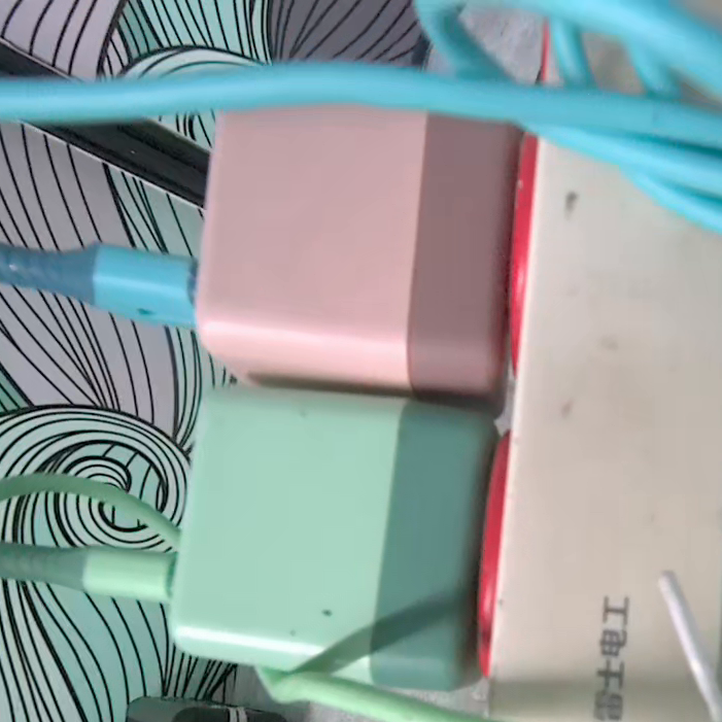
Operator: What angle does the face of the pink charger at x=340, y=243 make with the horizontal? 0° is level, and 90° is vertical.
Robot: 43 deg
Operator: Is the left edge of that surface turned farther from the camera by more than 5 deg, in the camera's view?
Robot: yes
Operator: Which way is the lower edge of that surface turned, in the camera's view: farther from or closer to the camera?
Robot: closer
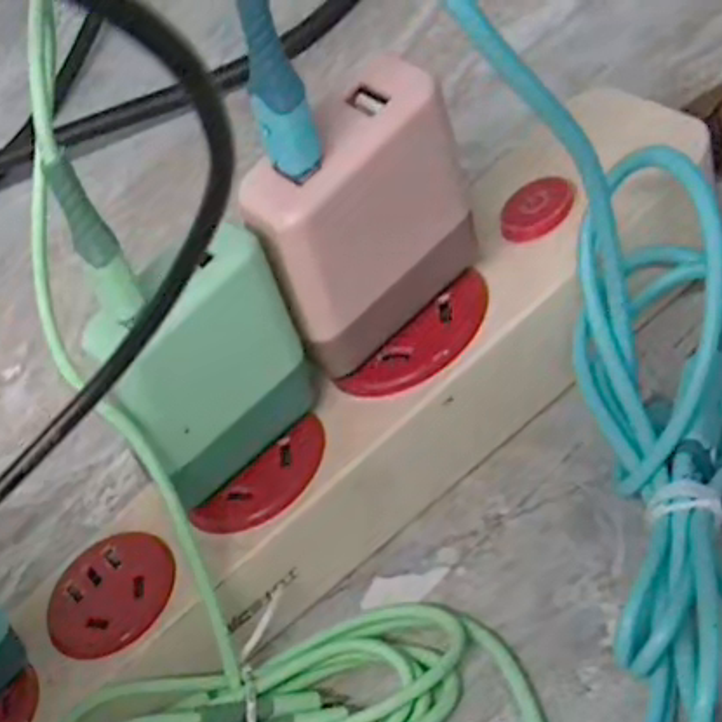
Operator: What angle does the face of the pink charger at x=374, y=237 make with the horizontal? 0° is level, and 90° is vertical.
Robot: 89 deg
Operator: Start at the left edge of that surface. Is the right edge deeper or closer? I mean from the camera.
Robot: deeper
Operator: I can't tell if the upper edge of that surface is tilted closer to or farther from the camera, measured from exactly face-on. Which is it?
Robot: closer
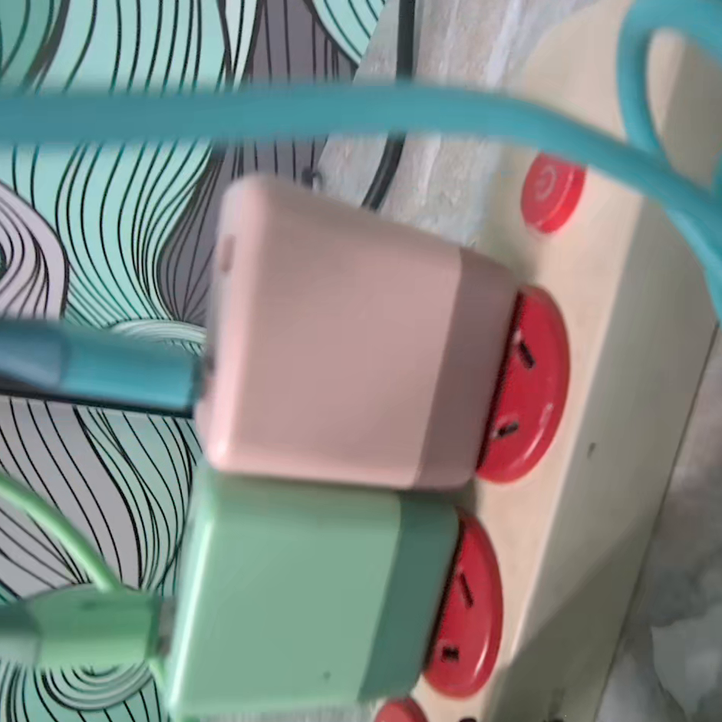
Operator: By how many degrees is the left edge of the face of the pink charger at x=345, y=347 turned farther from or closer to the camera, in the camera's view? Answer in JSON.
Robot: {"direction": "closer", "degrees": 11}
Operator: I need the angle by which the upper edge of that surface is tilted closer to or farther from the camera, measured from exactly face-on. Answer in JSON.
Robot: {"direction": "closer", "degrees": 7}
